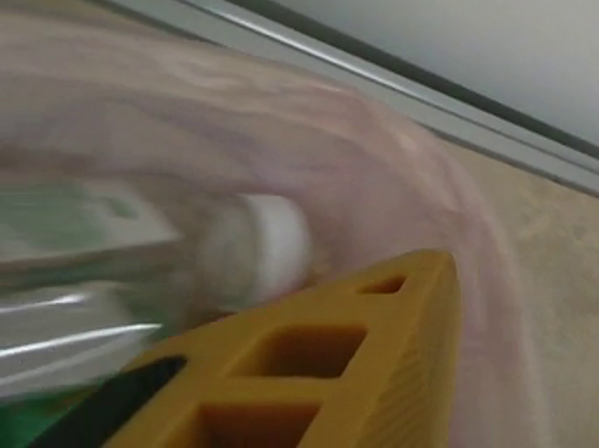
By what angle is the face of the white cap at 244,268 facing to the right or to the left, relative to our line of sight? 24 degrees to the left.
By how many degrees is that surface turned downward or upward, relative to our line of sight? 0 degrees.
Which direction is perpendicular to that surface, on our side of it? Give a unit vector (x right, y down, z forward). x=-0.35, y=-0.05, z=-0.93
